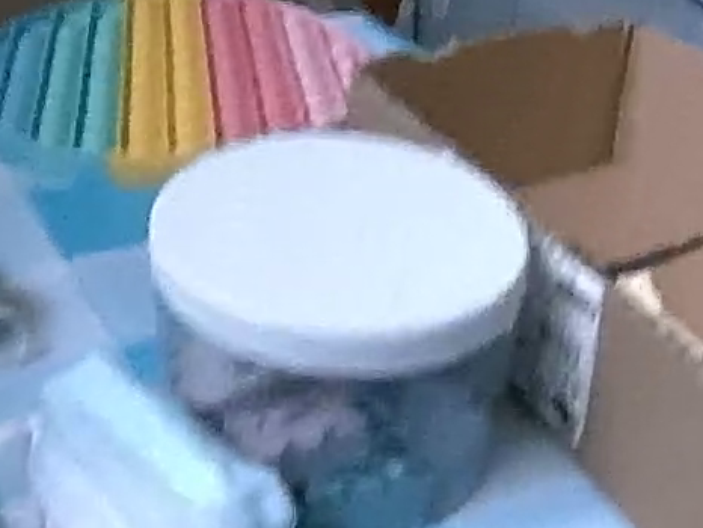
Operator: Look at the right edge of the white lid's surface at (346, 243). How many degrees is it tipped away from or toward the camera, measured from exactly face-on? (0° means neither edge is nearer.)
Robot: Away by 7 degrees
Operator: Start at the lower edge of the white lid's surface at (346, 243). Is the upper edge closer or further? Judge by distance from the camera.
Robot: Further
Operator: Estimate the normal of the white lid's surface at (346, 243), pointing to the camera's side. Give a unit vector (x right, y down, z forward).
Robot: (0.07, -0.82, -0.57)
